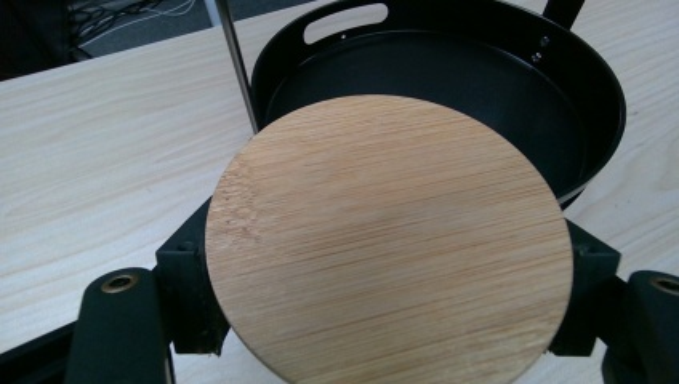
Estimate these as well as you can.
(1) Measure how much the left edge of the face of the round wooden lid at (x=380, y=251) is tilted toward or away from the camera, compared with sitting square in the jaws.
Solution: toward by 1 degree
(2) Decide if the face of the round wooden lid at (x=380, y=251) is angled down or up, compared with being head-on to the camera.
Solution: up
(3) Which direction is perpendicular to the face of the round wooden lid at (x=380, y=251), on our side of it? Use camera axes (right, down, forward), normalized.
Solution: [0.02, -0.50, -0.87]
